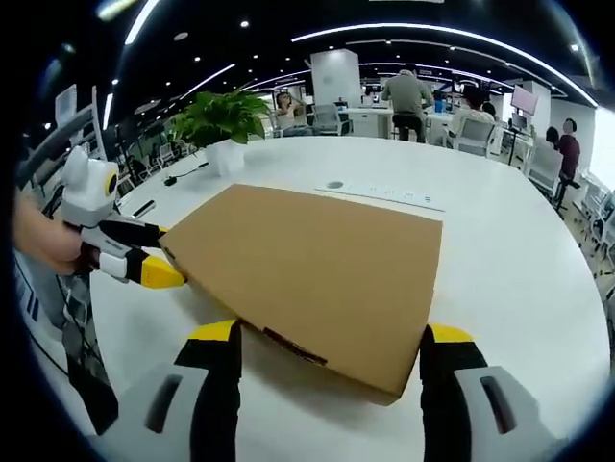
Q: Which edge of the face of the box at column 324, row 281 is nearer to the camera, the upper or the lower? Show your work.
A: Normal (right, down, forward): (-0.15, -0.78, -0.61)
Result: Lower.
